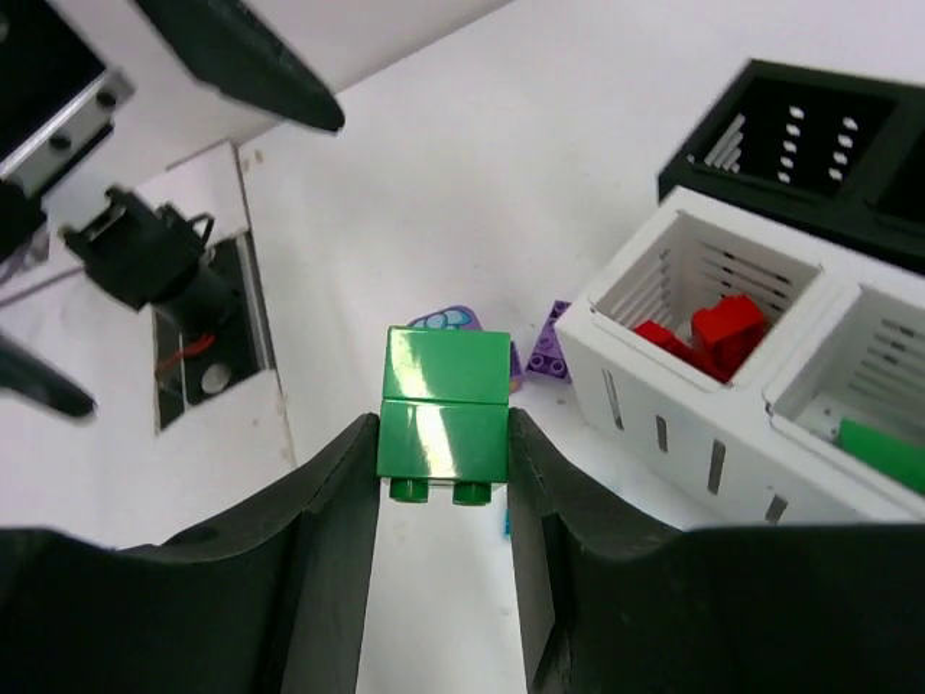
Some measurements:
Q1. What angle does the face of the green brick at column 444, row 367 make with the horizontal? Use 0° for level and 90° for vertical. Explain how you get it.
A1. Normal (right, down, forward): (0.02, -0.32, -0.95)
Up: (-0.30, -0.51, -0.80)
Result: 23°

